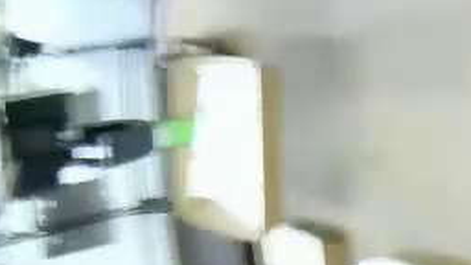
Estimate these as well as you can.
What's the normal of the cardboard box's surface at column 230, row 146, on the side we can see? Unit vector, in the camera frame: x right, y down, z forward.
(-0.87, 0.10, -0.48)
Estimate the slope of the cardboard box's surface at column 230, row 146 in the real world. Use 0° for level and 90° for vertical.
7°
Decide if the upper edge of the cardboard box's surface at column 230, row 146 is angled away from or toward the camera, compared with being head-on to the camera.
Toward the camera
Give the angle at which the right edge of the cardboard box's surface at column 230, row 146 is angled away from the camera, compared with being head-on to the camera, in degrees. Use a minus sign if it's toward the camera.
-61
